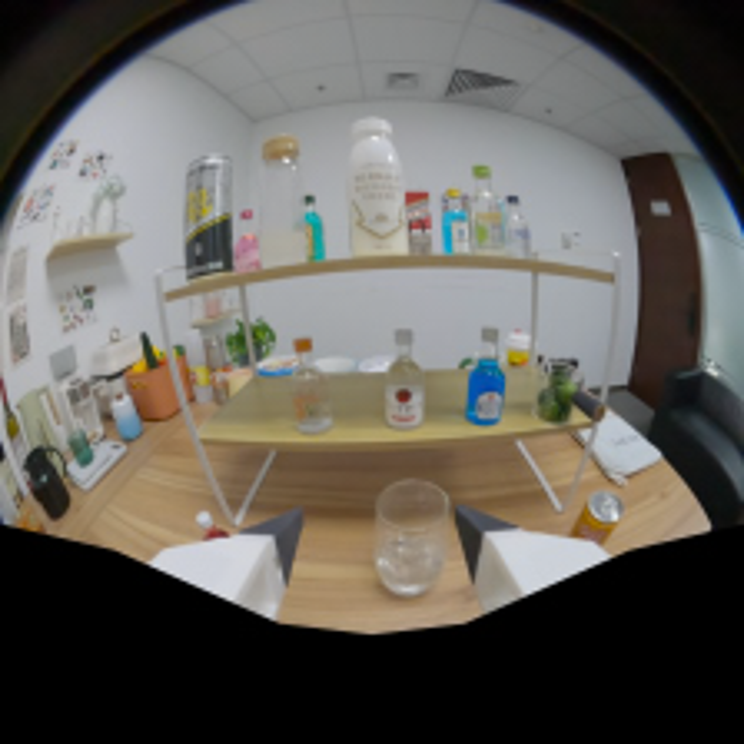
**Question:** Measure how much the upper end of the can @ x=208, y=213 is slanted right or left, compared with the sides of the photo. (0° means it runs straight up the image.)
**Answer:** 0°

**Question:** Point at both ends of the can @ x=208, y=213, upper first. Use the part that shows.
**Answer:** x=211, y=155 and x=211, y=274

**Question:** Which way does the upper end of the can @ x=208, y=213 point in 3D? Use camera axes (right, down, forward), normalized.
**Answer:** (-0.07, -0.94, -0.32)

